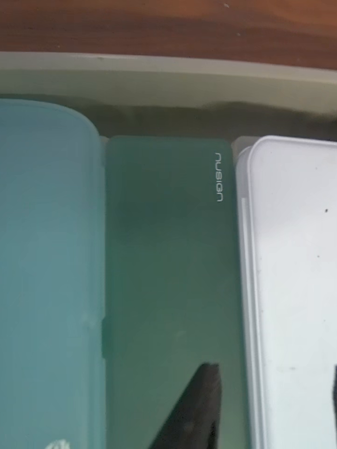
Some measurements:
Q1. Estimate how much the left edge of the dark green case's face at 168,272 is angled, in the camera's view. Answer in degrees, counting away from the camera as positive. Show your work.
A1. Normal (right, down, forward): (-0.01, -0.04, -1.00)
Result: 0

